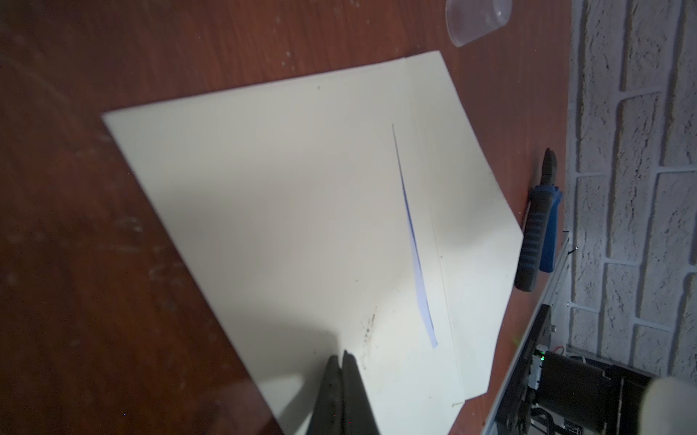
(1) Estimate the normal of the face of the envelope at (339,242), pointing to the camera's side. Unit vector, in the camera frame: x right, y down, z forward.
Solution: (0.66, 0.05, -0.75)
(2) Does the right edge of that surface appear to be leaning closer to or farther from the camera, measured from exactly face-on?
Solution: farther
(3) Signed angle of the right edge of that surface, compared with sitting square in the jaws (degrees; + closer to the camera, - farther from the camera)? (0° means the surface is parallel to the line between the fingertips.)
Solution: -39
